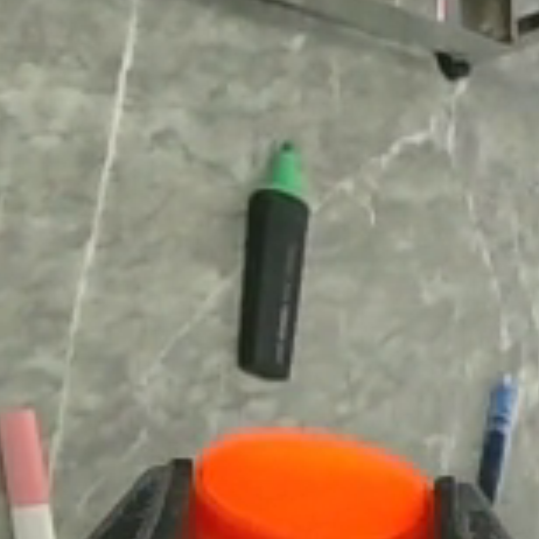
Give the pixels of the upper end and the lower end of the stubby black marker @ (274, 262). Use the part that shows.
(286, 144) and (262, 379)
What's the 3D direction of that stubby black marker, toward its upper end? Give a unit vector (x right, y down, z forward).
(0.10, -0.94, 0.32)
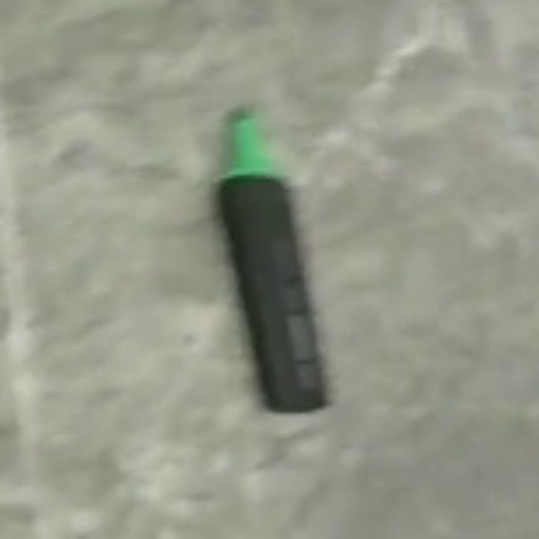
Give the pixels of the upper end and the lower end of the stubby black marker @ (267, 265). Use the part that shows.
(235, 110) and (297, 413)
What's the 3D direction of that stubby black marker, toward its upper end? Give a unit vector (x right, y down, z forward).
(-0.18, -0.93, 0.31)
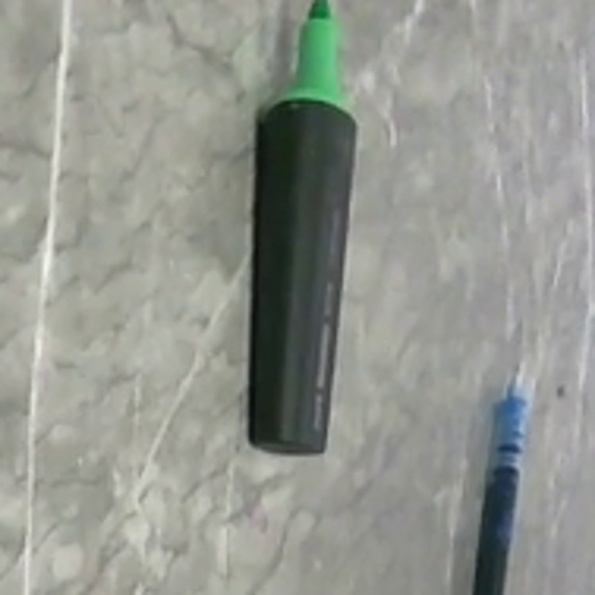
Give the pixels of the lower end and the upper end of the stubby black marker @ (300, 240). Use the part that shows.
(285, 451) and (317, 1)
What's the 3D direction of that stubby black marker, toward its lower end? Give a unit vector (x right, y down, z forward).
(-0.03, 0.97, -0.24)
